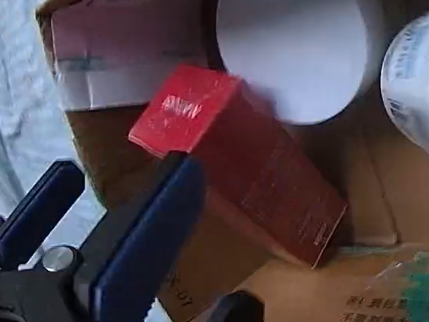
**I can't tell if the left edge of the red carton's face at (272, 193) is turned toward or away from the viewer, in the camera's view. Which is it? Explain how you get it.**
Normal (right, down, forward): [0.63, 0.23, -0.74]
Result: Toward the viewer

